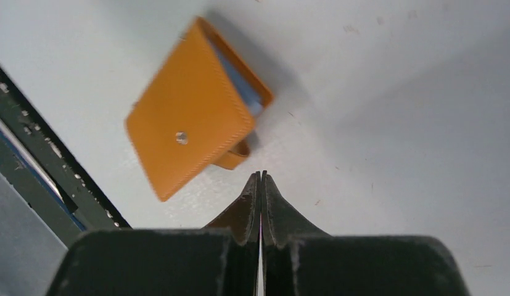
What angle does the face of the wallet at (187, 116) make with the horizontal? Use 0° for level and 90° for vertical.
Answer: 23 deg
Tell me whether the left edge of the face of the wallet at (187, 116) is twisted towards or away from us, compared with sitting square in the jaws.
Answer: away from us
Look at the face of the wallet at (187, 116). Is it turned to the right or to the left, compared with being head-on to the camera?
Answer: to the left
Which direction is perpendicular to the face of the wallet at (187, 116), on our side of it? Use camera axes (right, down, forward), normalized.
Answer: [-0.56, 0.06, -0.83]
